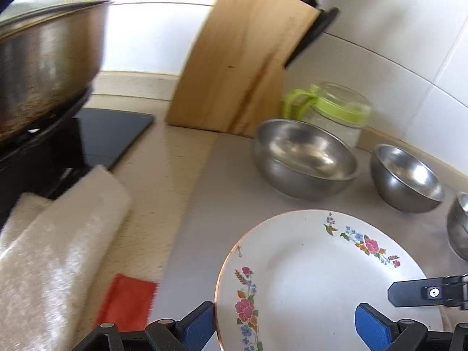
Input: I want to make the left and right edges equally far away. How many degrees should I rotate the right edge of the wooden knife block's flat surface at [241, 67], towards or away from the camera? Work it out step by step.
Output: Normal (right, down, forward): x=-0.09, y=0.58, z=-0.81
Result: Turn it 5 degrees away from the camera.
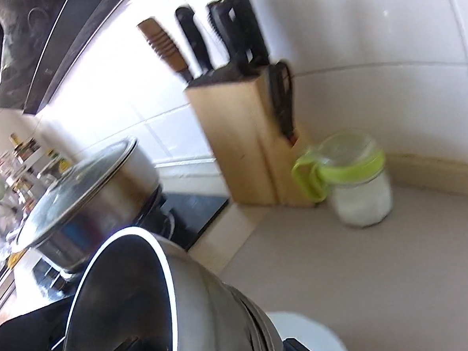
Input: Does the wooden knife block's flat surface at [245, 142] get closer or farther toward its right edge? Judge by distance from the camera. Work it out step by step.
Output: Normal (right, down, forward): x=-0.50, y=0.63, z=-0.60
Result: Closer.
